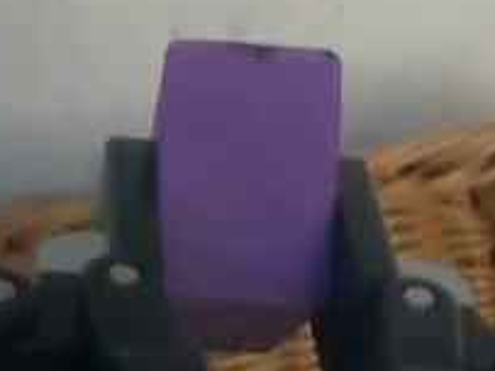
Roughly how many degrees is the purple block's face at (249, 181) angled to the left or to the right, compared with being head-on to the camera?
right by 9 deg

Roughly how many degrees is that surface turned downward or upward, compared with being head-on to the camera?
up by 21 deg

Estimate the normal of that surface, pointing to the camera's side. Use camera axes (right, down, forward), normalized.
[0.15, -0.36, -0.92]

